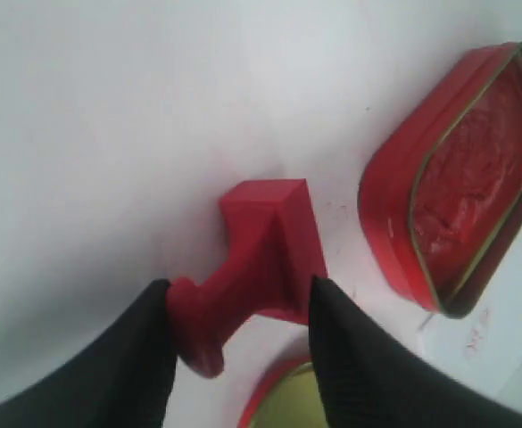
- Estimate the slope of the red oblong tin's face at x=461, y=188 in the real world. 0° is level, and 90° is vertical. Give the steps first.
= Normal (right, down, forward): x=0.62, y=0.13, z=-0.77
Up: x=0.63, y=0.15, z=-0.76
Result: 2°
